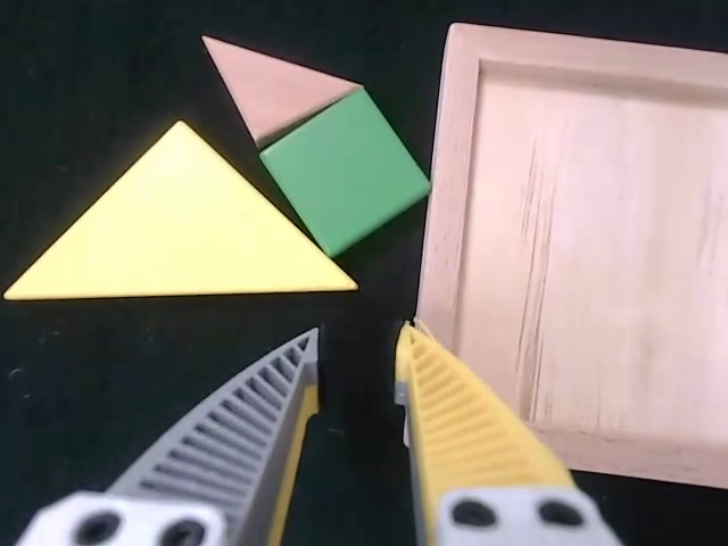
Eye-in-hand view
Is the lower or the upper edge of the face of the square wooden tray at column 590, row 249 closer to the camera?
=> Lower
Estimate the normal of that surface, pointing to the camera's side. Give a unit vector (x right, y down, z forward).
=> x=0.00, y=-0.12, z=-0.99
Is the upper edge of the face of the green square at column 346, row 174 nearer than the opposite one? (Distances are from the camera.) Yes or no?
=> No
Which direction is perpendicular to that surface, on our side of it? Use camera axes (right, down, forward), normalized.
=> x=0.01, y=-0.12, z=-0.99
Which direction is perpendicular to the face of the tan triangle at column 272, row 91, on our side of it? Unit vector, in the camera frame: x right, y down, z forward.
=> x=-0.02, y=-0.18, z=-0.98
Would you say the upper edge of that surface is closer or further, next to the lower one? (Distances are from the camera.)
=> Further
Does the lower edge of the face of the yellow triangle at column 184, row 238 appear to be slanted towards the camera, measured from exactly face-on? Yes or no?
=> Yes
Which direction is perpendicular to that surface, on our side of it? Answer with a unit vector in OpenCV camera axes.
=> x=-0.01, y=-0.12, z=-0.99
